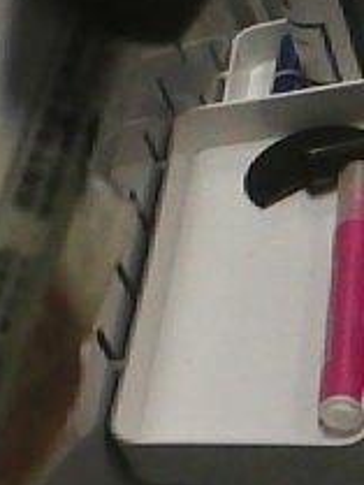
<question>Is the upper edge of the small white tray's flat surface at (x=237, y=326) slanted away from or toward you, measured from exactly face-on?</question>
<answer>Away from me.</answer>
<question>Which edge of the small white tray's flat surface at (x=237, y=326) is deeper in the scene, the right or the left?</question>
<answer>The left edge.</answer>
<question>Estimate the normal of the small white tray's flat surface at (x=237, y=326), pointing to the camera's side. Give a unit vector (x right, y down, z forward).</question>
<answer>x=-0.21, y=-0.74, z=-0.64</answer>
